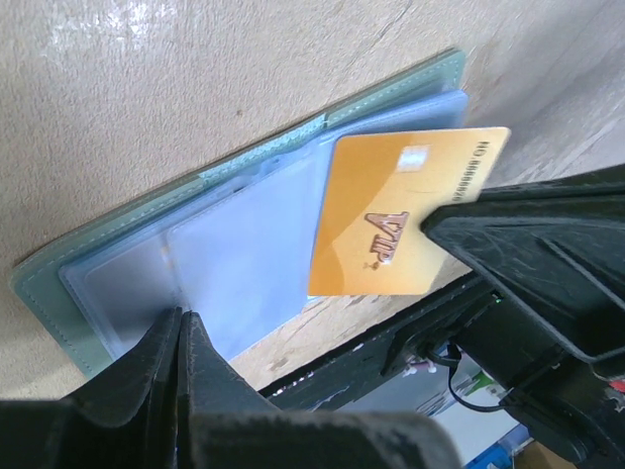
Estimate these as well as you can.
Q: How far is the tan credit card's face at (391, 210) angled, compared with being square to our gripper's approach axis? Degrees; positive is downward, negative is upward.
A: -3
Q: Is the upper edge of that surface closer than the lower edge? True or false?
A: true
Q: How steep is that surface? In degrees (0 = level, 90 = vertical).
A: 30 deg
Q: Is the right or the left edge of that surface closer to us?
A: the left edge
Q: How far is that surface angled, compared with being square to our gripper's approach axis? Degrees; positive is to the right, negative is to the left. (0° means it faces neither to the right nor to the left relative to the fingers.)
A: -1
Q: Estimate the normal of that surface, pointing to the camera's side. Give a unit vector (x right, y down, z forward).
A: [0.15, 0.69, -0.70]
